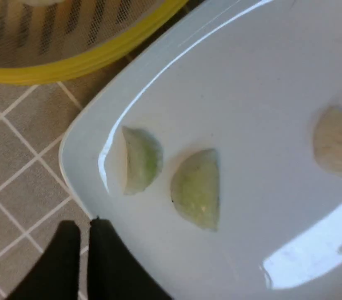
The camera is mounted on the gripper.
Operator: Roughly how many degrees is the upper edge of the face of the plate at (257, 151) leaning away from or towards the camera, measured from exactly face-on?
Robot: 12° towards the camera
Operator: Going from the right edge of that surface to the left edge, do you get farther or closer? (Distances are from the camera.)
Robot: closer
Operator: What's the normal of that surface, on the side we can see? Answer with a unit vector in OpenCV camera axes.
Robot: [0.24, 0.19, -0.95]
